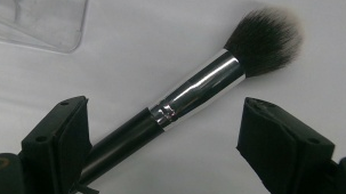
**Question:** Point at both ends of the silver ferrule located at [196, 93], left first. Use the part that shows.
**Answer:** [156, 121] and [238, 62]

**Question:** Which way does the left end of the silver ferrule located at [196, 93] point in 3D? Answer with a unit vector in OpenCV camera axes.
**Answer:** x=-0.81, y=0.59, z=-0.02

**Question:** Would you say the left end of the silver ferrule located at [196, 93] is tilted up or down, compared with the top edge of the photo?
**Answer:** Down.

